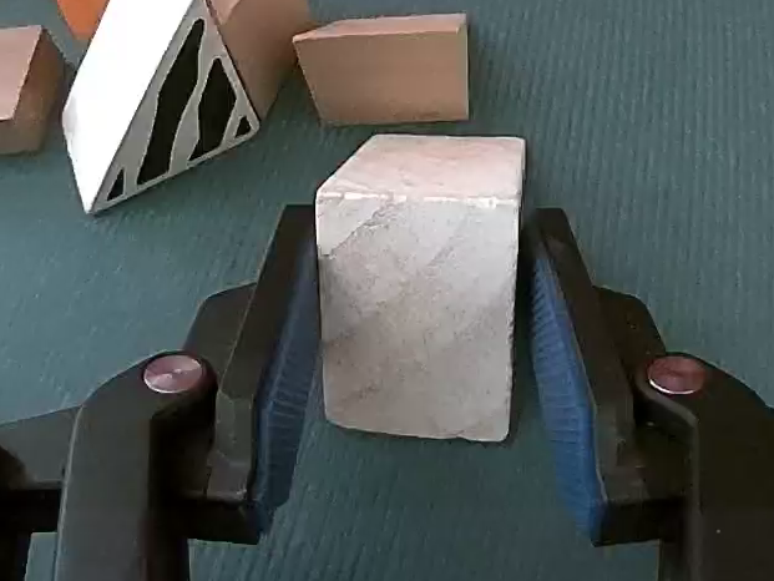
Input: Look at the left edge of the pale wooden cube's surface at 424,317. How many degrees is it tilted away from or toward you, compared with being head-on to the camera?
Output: 10° away from me.
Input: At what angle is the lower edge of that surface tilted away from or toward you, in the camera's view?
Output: 24° away from me.
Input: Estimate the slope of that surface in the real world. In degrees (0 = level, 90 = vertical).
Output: 43°.
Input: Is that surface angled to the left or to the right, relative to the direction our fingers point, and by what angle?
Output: 10° to the left.
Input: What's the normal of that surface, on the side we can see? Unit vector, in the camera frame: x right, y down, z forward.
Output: (-0.20, 0.37, -0.91)
